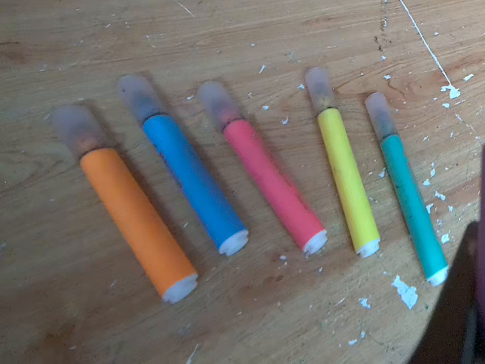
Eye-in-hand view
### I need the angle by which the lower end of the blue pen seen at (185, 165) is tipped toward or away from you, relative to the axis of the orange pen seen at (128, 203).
away from me by 1 degree

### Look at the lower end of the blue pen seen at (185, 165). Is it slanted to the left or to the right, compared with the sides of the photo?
to the right

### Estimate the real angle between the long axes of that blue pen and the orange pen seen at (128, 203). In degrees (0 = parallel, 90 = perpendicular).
1 degree

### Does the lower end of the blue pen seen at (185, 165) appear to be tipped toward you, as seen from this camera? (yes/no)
yes

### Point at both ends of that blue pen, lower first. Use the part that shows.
(239, 250) and (126, 75)

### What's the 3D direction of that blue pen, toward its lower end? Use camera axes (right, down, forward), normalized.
(0.51, 0.76, -0.39)

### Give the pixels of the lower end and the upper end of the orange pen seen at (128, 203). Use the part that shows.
(183, 298) and (71, 103)

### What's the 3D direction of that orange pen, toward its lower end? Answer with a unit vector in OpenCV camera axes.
(0.51, 0.76, -0.40)

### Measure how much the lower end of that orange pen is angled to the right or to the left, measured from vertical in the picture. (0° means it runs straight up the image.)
to the right by 30 degrees

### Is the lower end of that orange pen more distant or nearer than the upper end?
nearer

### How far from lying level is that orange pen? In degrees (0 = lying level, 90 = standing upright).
1 degree

